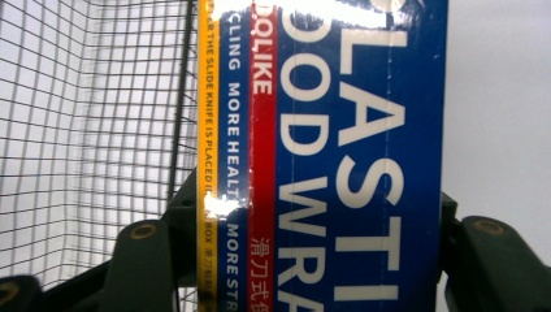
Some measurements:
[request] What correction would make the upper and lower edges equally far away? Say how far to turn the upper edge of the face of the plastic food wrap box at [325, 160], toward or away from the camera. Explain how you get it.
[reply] Normal (right, down, forward): [-0.01, 0.07, -1.00]
Result: turn it 5° away from the camera
